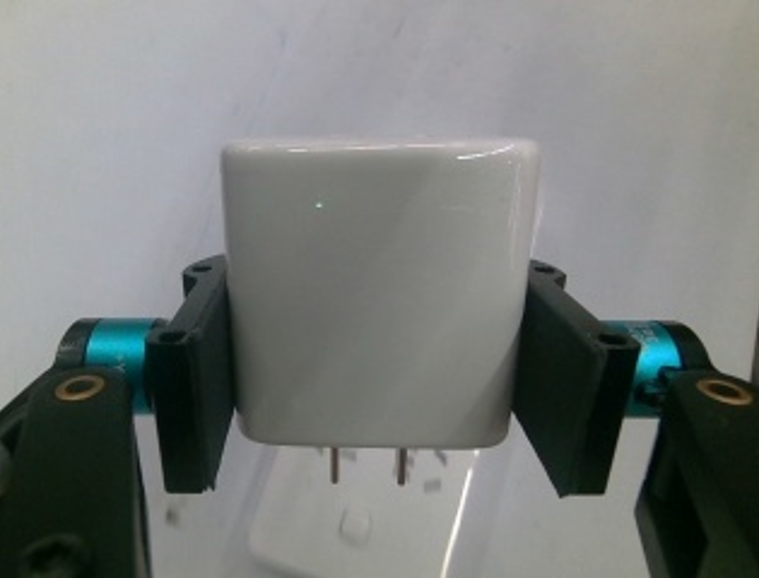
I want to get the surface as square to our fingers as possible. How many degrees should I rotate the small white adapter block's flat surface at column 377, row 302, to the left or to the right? turn it to the right by 3°
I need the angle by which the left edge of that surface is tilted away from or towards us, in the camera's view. towards us by 3°
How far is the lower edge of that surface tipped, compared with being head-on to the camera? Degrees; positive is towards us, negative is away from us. -19
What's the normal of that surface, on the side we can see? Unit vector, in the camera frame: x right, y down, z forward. x=0.06, y=0.30, z=-0.95
